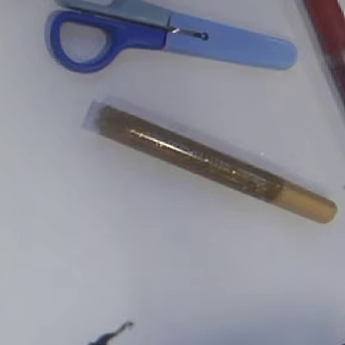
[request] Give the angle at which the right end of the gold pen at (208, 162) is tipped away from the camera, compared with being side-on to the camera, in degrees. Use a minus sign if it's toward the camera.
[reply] 26
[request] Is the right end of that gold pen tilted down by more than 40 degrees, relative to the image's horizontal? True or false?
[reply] false
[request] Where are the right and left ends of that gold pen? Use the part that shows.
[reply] (335, 216) and (96, 115)
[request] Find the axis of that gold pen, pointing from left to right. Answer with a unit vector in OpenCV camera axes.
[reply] (0.84, 0.39, 0.38)
